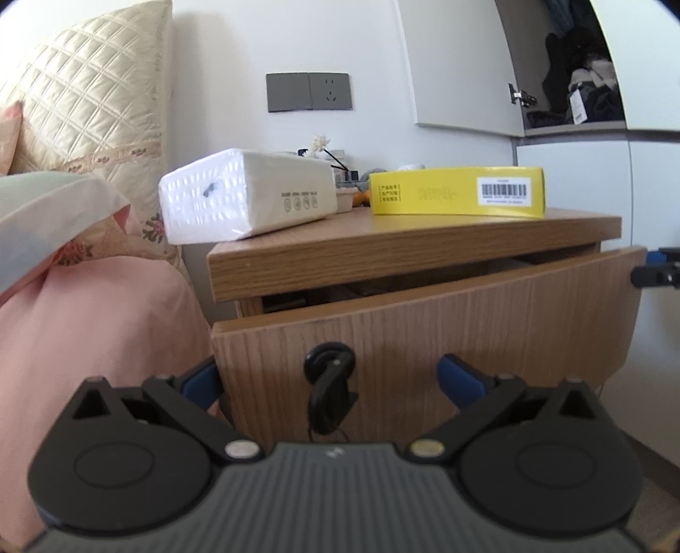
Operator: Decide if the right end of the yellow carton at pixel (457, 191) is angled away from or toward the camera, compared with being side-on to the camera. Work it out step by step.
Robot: Ends: right (544, 196); left (370, 192)
Axis, left to right (right, down, forward): x=0.78, y=0.12, z=-0.62
Result: toward the camera
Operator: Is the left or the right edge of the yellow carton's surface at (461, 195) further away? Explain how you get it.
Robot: Normal (right, down, forward): x=-0.62, y=0.26, z=-0.74
Result: the left edge
